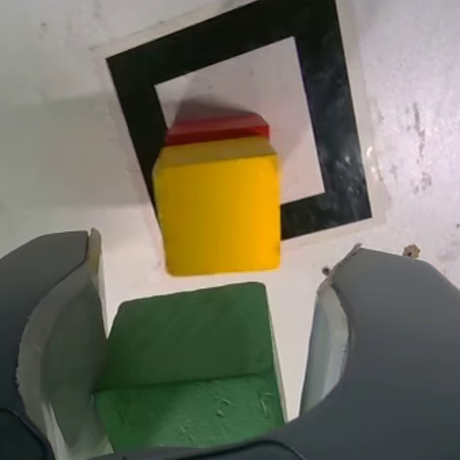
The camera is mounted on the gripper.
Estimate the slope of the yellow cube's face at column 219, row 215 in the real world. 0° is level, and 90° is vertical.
4°
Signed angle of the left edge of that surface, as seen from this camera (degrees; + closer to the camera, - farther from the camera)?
-2
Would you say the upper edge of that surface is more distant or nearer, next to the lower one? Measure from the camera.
nearer
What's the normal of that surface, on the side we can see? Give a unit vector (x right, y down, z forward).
x=-0.02, y=0.27, z=-0.96
